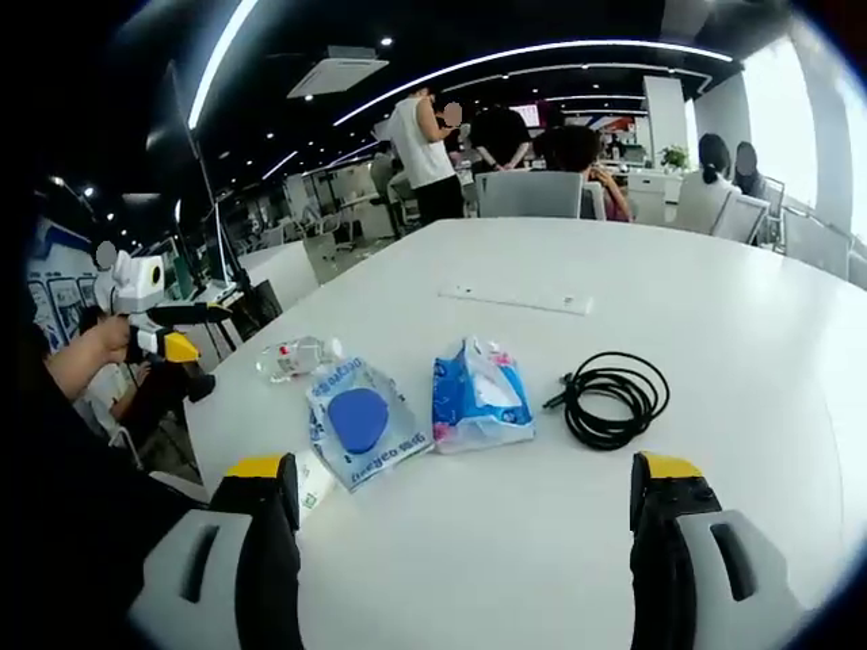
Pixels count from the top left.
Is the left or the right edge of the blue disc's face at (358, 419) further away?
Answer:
Left
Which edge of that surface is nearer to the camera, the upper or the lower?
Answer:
Lower
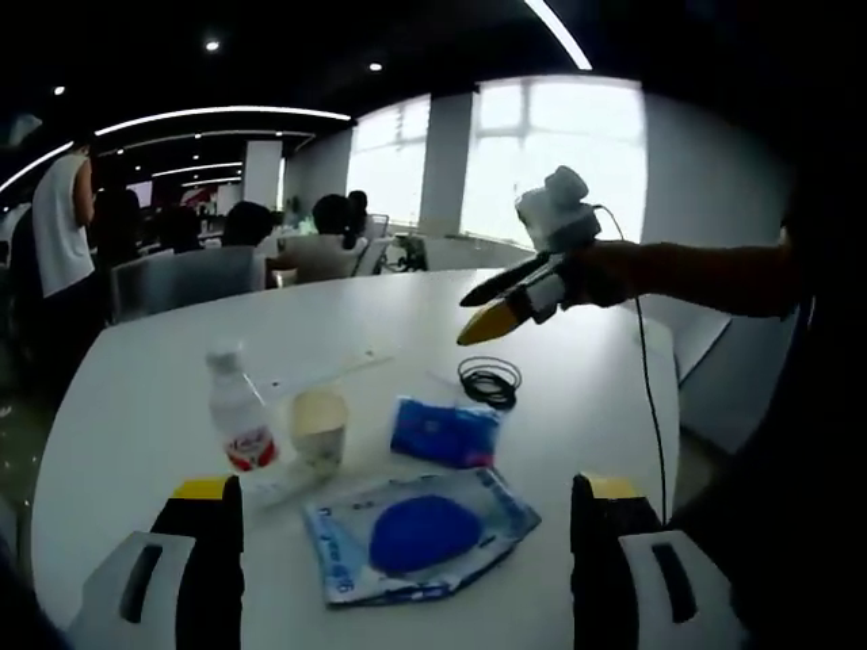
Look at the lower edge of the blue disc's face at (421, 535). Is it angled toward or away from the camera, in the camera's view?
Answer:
Toward
